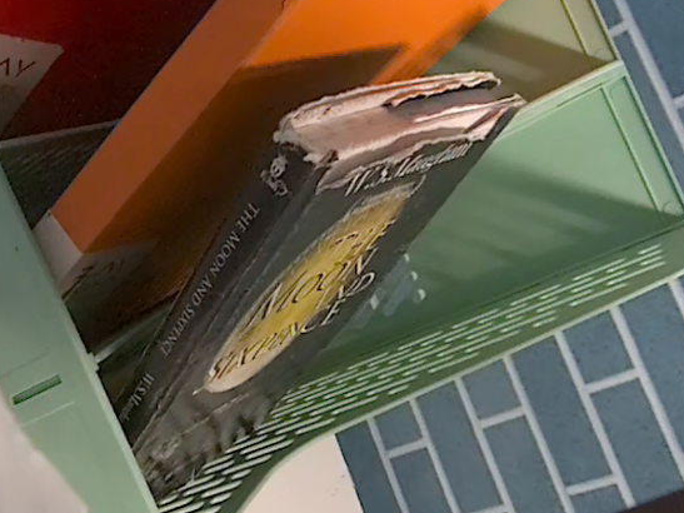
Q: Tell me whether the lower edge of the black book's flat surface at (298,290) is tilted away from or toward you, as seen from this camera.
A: Away
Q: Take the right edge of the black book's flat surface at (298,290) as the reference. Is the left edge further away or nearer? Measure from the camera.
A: Nearer
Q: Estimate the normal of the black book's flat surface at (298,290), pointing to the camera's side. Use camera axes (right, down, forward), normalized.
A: [0.68, 0.69, -0.23]
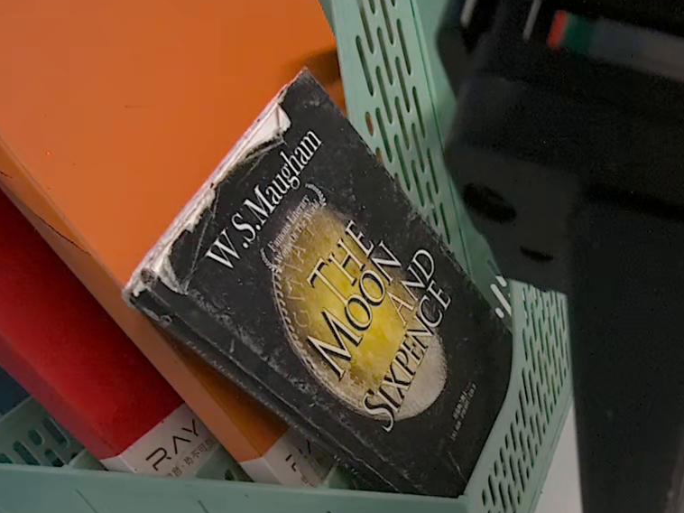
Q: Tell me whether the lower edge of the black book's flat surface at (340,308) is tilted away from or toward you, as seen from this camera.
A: Toward
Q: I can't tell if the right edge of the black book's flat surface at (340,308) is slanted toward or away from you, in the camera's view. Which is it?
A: Away
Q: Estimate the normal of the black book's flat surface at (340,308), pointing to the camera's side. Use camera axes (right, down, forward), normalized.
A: [0.52, -0.34, -0.78]
